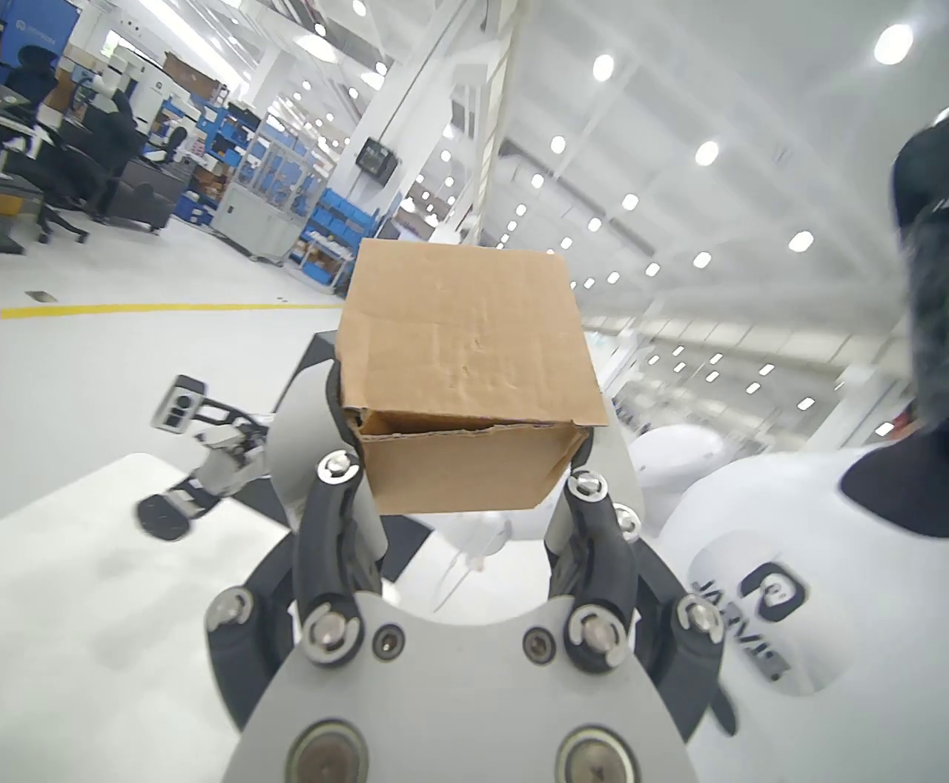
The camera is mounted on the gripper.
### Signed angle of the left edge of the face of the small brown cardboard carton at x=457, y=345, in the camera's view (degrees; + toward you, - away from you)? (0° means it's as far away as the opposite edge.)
5

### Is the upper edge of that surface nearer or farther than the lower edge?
farther

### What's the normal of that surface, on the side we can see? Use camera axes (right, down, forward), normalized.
[0.11, -0.50, -0.86]

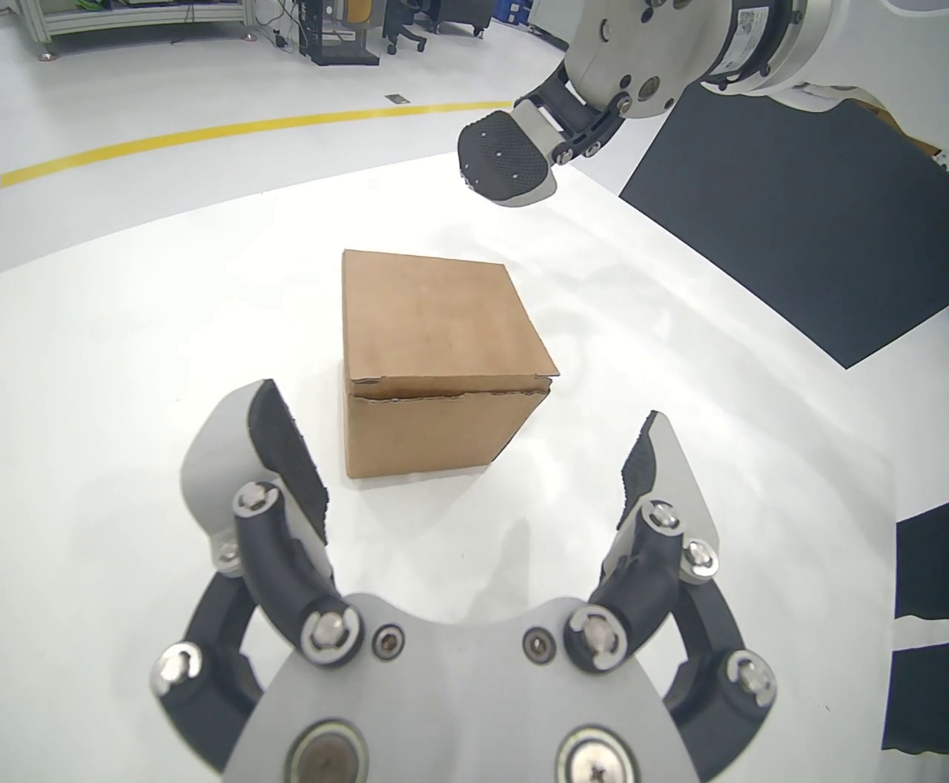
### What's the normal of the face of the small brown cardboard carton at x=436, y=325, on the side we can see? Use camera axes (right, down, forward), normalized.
[0.26, -0.59, -0.76]

